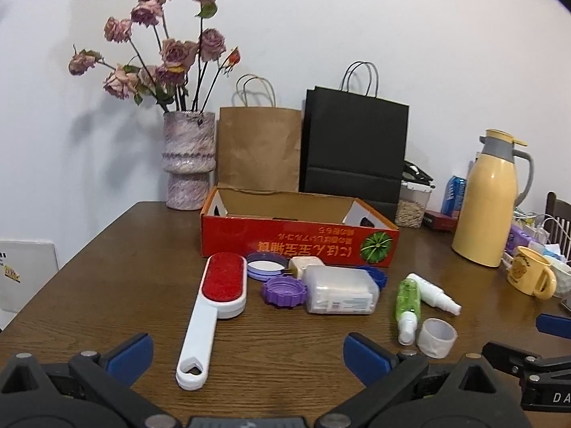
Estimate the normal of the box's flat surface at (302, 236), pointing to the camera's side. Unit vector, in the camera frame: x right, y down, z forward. x=0.13, y=0.33, z=-0.94
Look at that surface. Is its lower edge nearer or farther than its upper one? Farther.
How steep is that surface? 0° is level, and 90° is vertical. 87°.
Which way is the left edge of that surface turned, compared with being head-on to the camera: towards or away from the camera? Towards.
